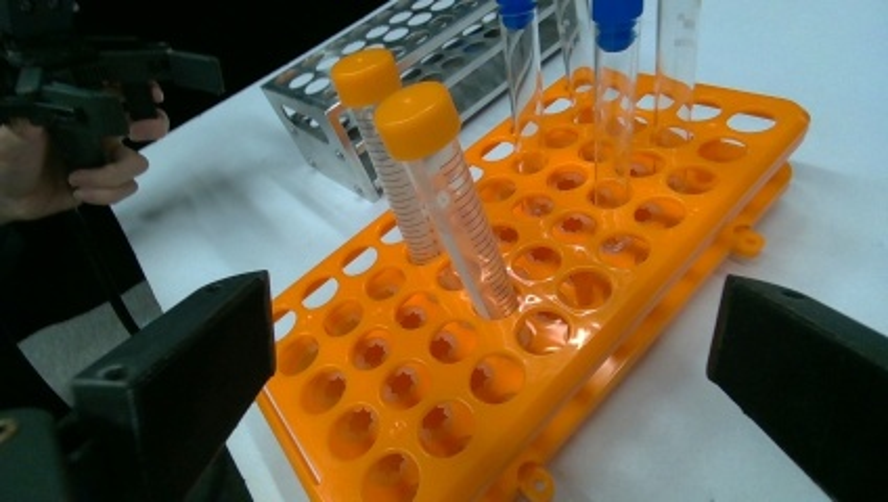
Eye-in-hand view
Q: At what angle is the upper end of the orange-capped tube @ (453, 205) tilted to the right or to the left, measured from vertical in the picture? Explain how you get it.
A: Ends: upper (405, 87); lower (500, 318)
Result: 22° left
